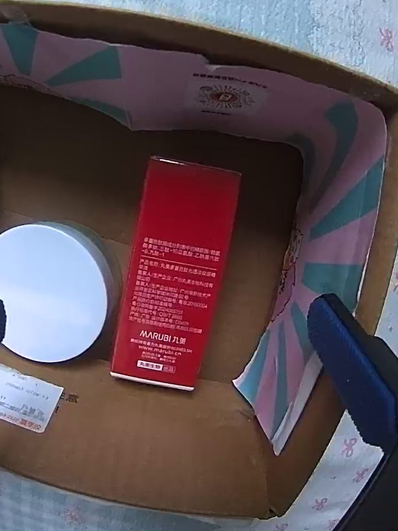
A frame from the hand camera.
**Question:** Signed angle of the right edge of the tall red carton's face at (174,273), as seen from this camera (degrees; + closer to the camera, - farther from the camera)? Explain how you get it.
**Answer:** Normal (right, down, forward): x=0.06, y=0.19, z=-0.98
Result: 0

